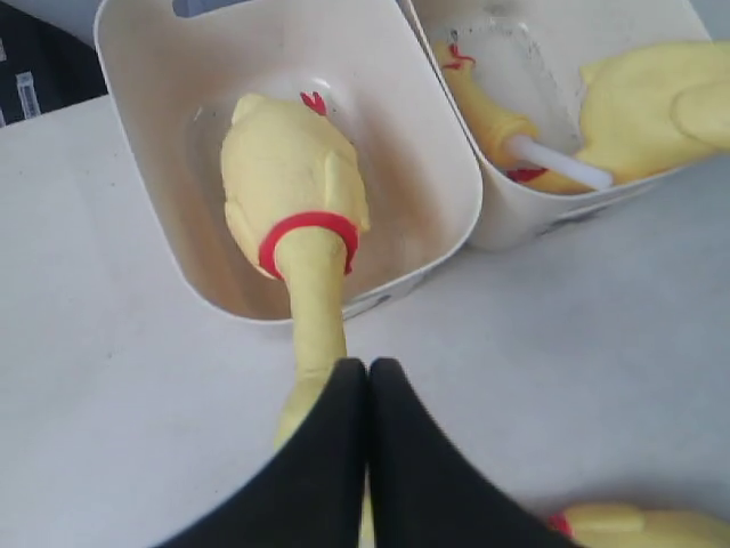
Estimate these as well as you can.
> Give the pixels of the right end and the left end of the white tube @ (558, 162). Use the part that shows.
(611, 185) and (508, 140)
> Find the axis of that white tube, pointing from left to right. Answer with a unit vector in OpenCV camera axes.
x=0.25, y=0.42, z=-0.87
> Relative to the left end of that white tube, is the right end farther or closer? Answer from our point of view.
Closer.
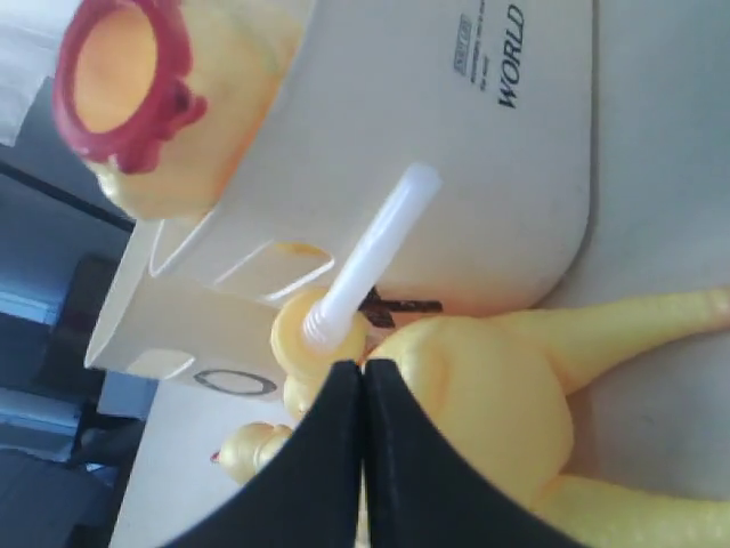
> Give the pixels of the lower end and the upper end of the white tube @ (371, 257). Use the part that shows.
(313, 349) and (430, 166)
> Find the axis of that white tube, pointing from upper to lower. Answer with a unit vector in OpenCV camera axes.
x=-0.38, y=0.59, z=0.72
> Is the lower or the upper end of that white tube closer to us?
Upper.
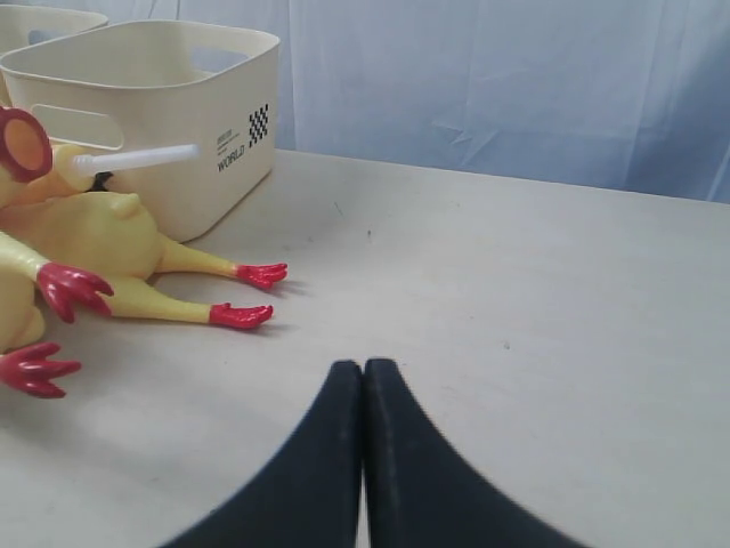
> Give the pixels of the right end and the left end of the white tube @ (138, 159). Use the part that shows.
(199, 150) and (72, 168)
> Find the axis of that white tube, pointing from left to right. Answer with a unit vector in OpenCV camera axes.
x=0.99, y=-0.14, z=-0.04
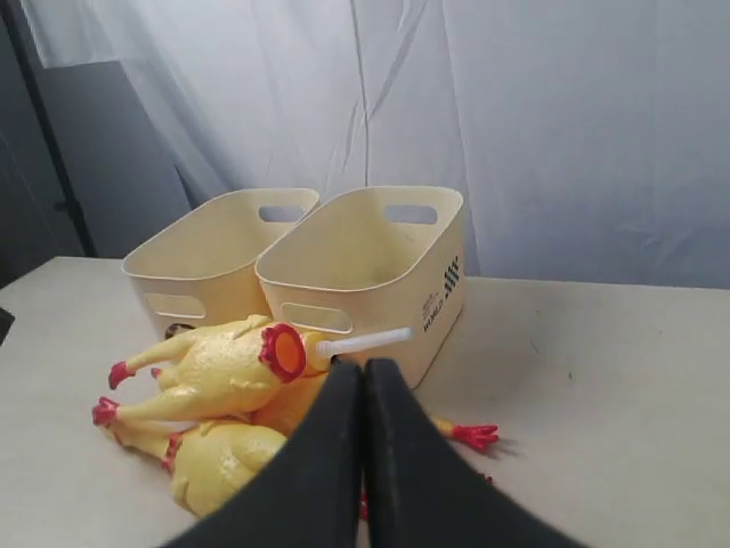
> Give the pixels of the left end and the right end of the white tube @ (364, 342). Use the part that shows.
(316, 351) and (411, 333)
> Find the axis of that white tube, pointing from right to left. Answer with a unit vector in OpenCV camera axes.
x=-0.92, y=0.22, z=0.34
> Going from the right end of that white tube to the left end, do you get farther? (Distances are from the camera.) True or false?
True.
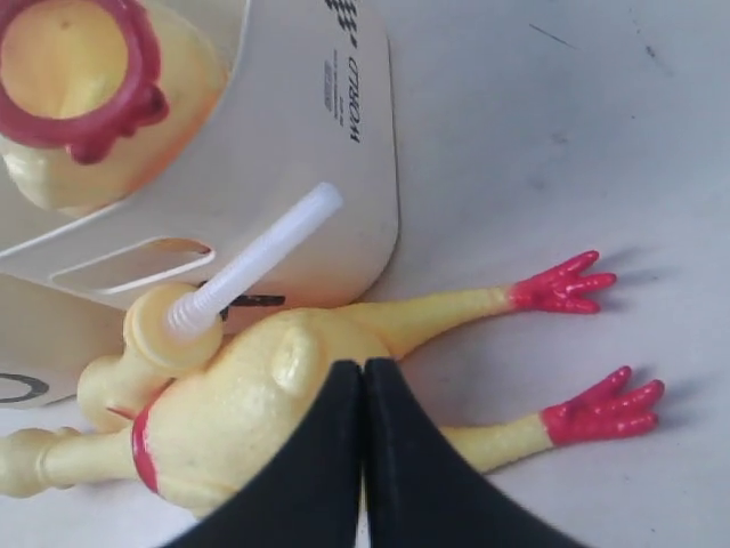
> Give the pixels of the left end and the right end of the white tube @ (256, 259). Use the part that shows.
(170, 334) and (337, 189)
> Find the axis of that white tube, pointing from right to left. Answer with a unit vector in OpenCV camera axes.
x=-0.72, y=0.55, z=0.42
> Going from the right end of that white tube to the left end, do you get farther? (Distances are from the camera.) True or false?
True.
